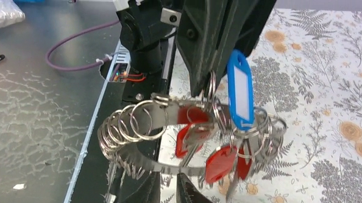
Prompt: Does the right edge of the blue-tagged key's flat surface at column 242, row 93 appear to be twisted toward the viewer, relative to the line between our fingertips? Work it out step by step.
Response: Normal (right, down, forward): x=0.55, y=-0.31, z=-0.78
Line between the fingertips: x=1.00, y=0.00, z=0.04
Result: nope

